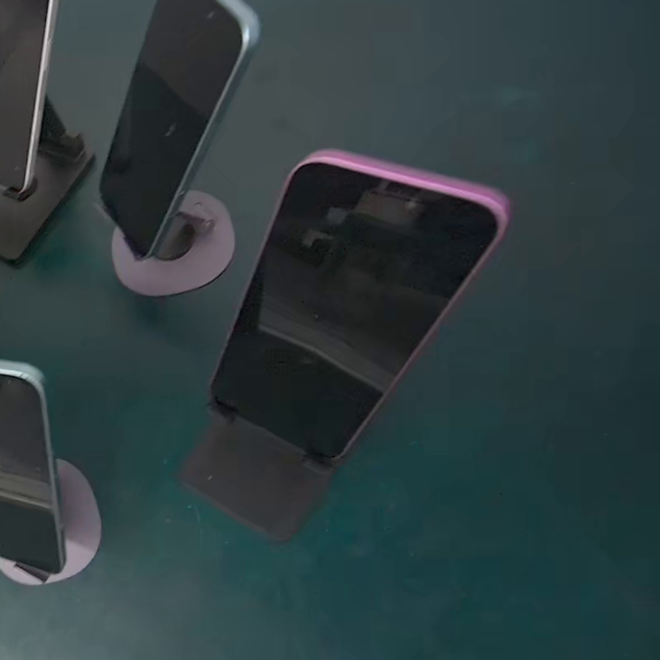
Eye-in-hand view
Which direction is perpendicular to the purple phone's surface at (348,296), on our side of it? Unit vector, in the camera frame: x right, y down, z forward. x=-0.33, y=0.52, z=-0.79
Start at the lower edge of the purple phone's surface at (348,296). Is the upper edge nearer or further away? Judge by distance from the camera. Nearer
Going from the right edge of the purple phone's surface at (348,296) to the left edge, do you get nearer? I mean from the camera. No
